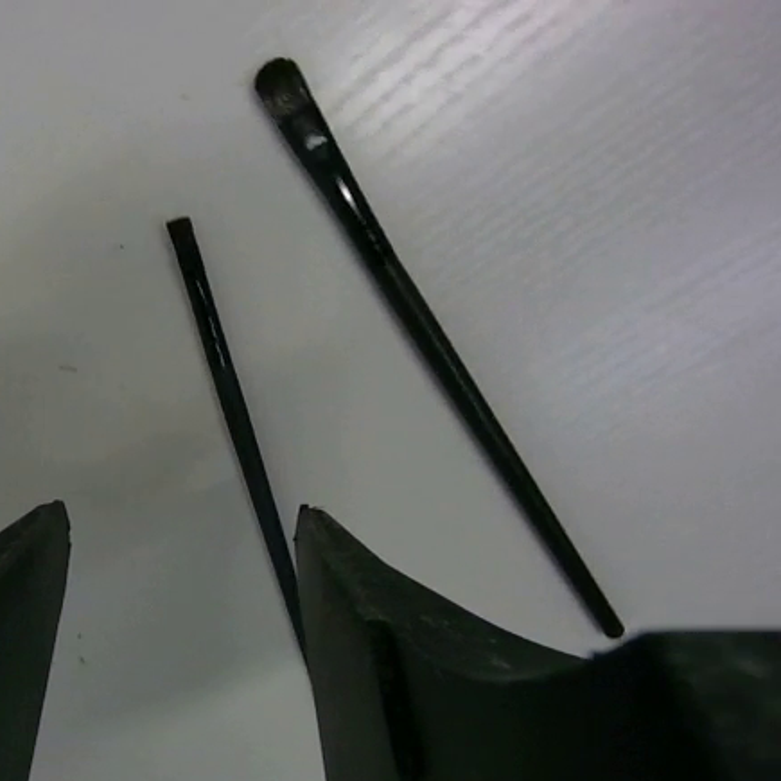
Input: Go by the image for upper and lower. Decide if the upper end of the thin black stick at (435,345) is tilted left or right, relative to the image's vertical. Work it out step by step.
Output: Ends: upper (261,68); lower (615,637)
Result: Left.
